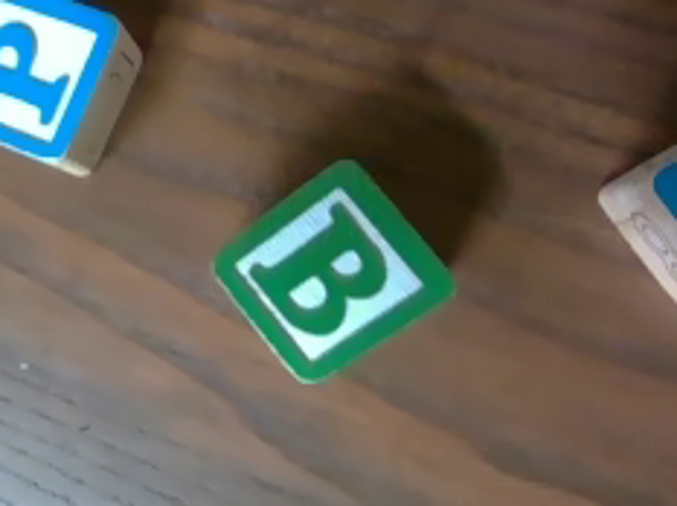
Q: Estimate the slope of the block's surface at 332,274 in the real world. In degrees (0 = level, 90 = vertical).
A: 1°.
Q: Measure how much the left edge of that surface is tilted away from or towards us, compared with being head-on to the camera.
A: Towards by 2°.
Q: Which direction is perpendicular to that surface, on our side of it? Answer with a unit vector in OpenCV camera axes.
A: (0.04, -0.02, -1.00)
